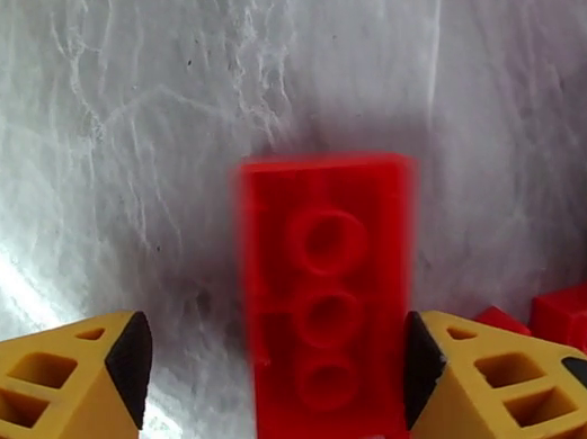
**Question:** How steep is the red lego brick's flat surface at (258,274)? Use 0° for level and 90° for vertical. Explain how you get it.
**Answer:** Normal (right, down, forward): [0.07, 0.23, -0.97]
Up: [0.15, 0.21, -0.97]
Result: 4°

